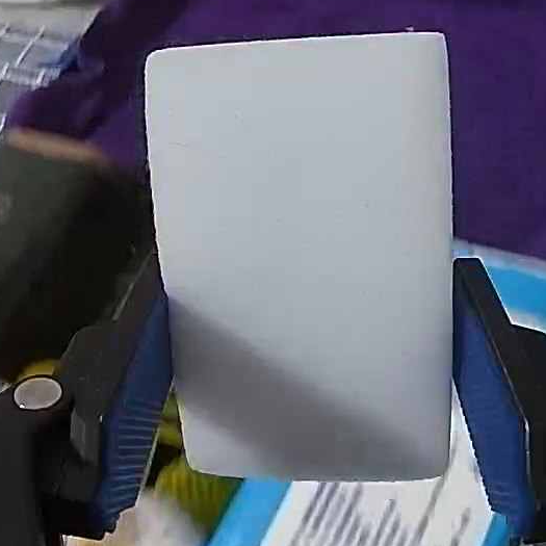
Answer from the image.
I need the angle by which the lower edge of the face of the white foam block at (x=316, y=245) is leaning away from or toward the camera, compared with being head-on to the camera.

away by 7 degrees

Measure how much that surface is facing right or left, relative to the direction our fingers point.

left by 9 degrees

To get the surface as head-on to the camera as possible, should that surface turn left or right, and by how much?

turn it right by 8 degrees

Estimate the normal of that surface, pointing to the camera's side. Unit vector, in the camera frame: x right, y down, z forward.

x=-0.21, y=0.17, z=-0.96

